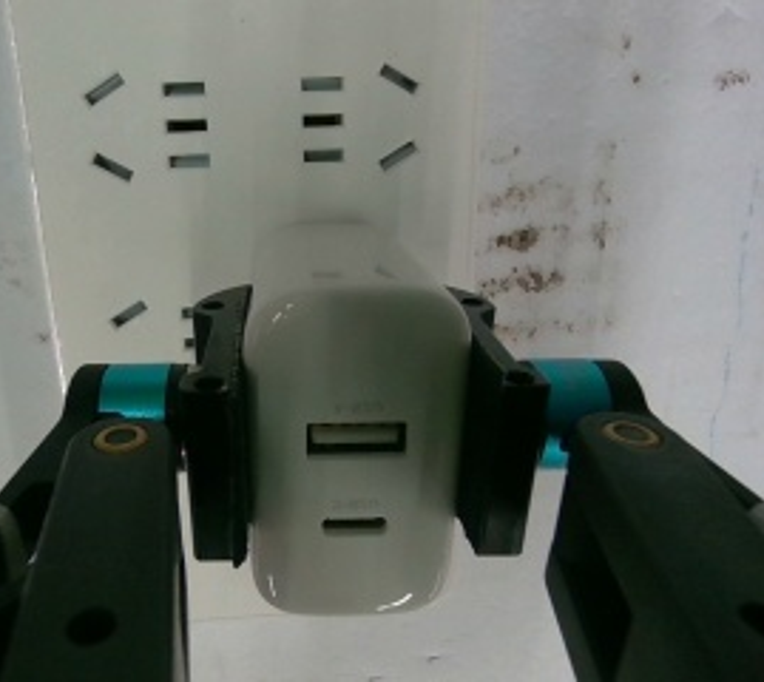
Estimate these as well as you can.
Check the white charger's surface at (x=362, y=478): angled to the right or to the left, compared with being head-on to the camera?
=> To the right
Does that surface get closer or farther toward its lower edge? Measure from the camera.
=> Farther
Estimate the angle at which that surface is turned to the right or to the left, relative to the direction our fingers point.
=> To the right by 1 degree
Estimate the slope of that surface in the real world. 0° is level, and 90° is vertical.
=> 2 degrees
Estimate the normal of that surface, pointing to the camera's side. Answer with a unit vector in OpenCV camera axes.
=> (0.18, 0.30, -0.94)
